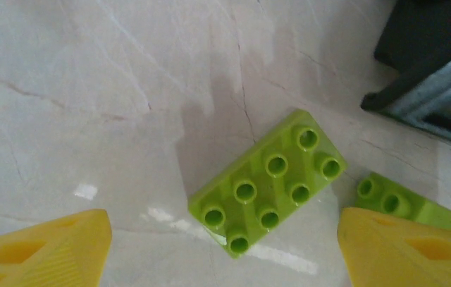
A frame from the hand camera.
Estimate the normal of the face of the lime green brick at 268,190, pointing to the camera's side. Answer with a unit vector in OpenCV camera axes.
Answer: [0.07, 0.15, -0.99]
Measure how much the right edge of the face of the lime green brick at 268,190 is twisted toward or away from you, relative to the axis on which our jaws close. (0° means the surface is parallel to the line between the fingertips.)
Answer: 3 degrees away from me
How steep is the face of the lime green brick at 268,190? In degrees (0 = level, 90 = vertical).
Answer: 5 degrees
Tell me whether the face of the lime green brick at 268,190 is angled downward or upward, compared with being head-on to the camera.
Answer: Downward
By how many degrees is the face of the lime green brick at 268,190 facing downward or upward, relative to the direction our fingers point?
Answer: 22 degrees upward
